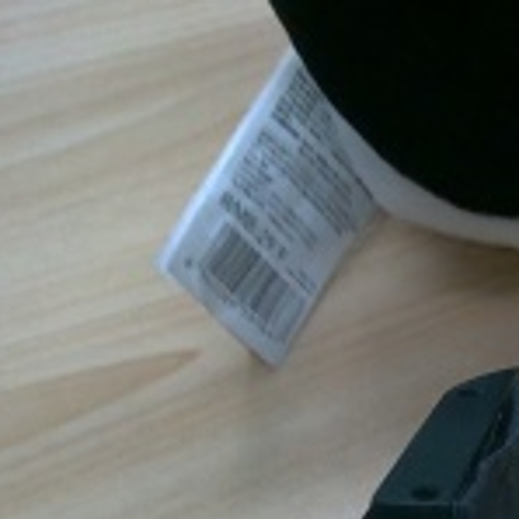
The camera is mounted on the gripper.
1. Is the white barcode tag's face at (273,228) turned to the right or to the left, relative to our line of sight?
Right.
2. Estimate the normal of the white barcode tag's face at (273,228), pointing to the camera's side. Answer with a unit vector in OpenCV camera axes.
(0.65, 0.07, -0.76)
